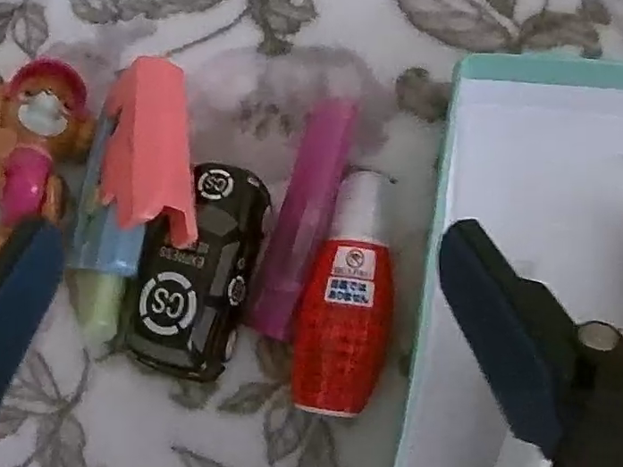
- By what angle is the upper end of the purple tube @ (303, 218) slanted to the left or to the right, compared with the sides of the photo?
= right by 19°
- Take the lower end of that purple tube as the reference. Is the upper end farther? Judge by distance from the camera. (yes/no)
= yes
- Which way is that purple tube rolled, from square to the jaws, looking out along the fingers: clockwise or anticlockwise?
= clockwise
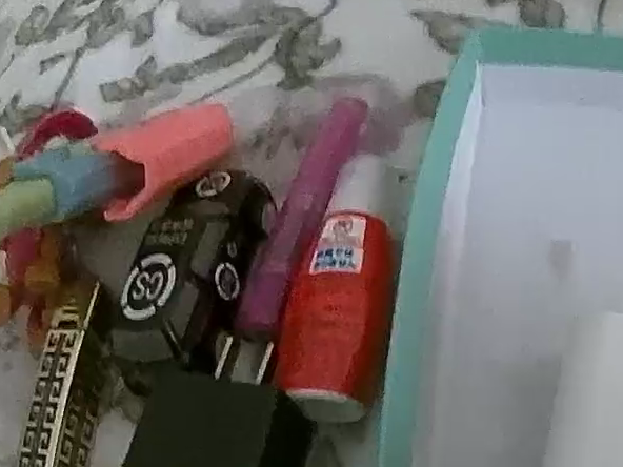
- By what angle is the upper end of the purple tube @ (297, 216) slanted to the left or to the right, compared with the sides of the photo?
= right by 25°
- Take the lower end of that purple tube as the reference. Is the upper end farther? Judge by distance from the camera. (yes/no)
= yes
